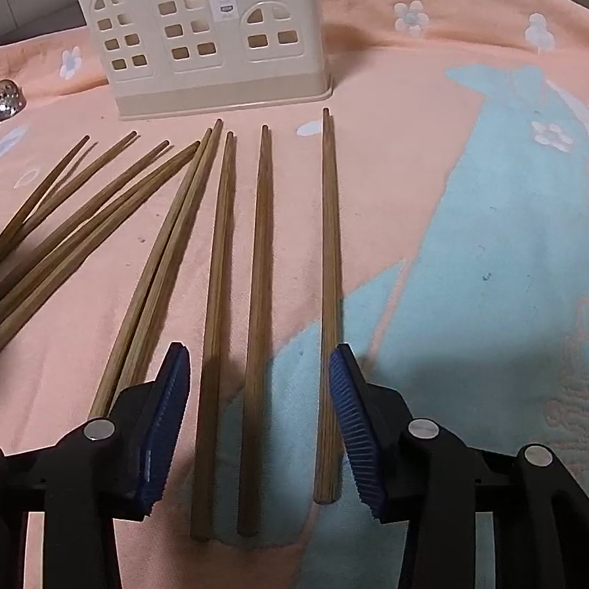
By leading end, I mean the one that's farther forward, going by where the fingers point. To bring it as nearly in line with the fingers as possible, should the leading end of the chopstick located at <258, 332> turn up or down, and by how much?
Turn it 30° down

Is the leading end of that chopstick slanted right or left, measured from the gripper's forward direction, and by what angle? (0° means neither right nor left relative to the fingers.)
3° right

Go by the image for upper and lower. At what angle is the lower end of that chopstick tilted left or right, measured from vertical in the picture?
3° left

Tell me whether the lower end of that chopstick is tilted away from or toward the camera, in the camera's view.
Toward

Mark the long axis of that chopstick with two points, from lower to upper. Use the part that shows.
<247, 536> and <267, 125>

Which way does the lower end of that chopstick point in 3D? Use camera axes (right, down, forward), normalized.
[0.02, 0.77, -0.63]

